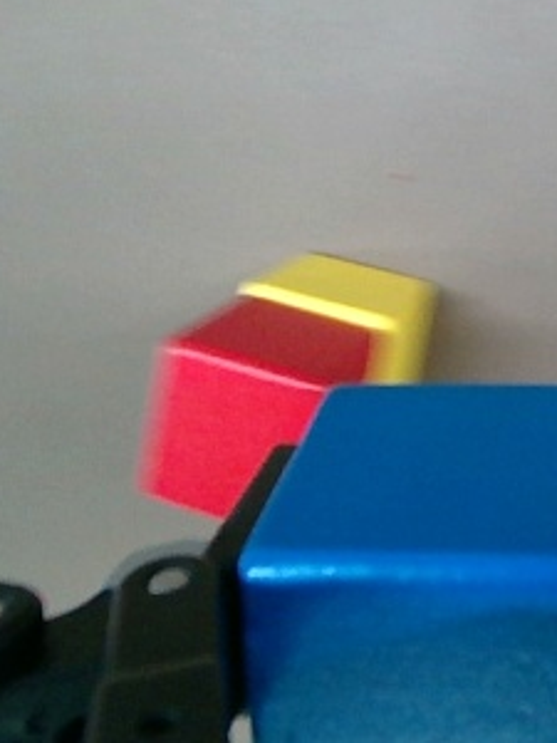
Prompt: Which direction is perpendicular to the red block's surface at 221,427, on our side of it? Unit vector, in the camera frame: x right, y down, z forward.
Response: x=-0.43, y=0.33, z=-0.84

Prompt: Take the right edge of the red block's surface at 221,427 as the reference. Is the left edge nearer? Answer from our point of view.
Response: No

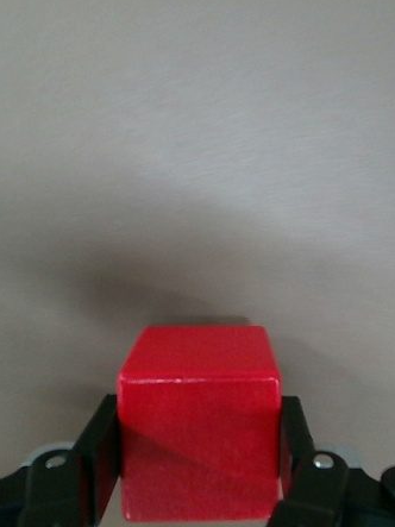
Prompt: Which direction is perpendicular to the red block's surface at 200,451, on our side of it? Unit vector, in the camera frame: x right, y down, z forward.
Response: x=-0.03, y=0.13, z=-0.99

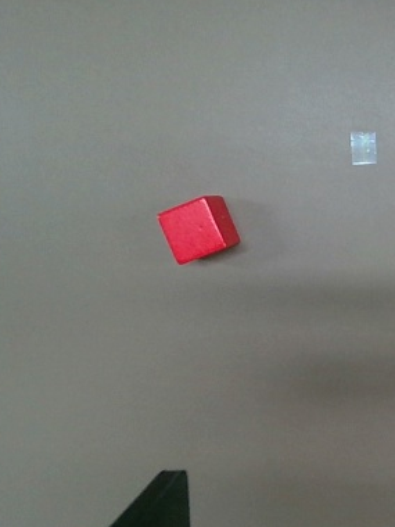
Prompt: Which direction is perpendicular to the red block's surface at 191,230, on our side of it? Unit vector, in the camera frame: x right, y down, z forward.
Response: x=-0.37, y=0.18, z=-0.91

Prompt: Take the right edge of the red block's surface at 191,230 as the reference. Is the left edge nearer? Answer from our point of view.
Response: No

